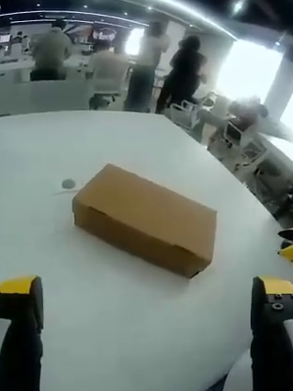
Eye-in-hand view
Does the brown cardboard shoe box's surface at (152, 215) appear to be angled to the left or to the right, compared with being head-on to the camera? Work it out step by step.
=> Normal (right, down, forward): [0.25, -0.71, -0.66]
Result: Right
